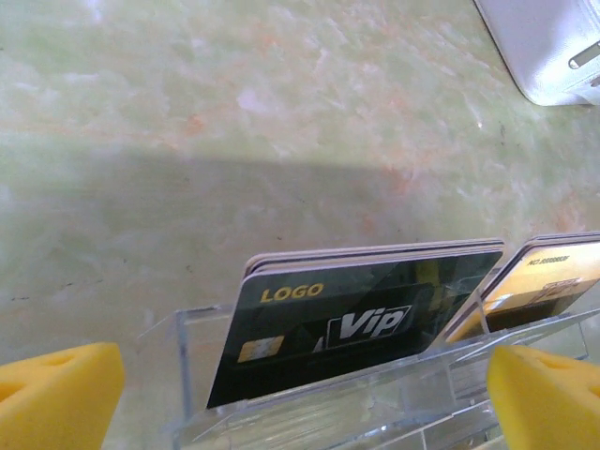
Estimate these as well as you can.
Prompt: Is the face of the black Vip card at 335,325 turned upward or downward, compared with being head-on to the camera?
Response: Downward.

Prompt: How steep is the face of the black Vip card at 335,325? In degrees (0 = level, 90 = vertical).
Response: 57 degrees.

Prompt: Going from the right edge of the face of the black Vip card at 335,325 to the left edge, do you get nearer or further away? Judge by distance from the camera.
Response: Nearer.

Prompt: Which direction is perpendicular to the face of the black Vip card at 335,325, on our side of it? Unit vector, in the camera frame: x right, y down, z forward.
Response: [0.39, 0.63, -0.68]

